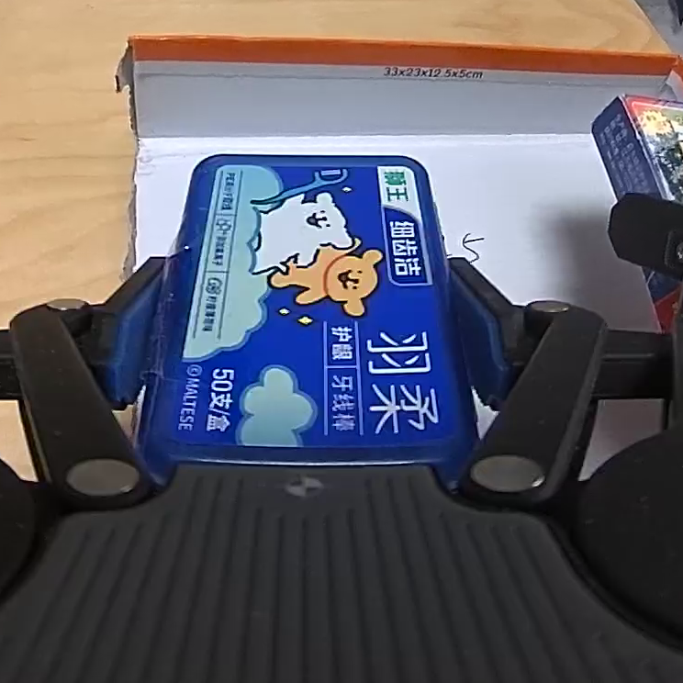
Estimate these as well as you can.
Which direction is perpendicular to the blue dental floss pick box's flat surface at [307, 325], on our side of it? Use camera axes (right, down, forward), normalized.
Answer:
x=0.05, y=-0.58, z=-0.81
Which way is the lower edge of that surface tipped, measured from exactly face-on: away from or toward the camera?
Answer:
Toward the camera.
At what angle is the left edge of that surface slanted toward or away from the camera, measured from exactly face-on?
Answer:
1° toward the camera.
